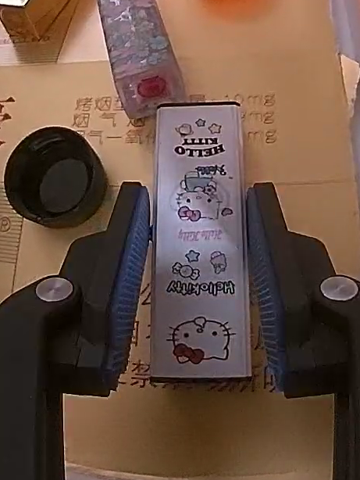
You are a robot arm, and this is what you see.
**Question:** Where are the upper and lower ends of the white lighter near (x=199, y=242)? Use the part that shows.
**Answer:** (x=199, y=101) and (x=200, y=381)

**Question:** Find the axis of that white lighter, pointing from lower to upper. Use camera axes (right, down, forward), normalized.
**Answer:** x=0.01, y=-0.98, z=0.22

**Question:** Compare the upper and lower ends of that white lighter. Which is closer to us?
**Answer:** the lower end

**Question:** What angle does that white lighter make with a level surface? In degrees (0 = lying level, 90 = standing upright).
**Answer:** 5 degrees

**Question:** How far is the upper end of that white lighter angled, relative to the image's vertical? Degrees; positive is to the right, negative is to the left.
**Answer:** 0

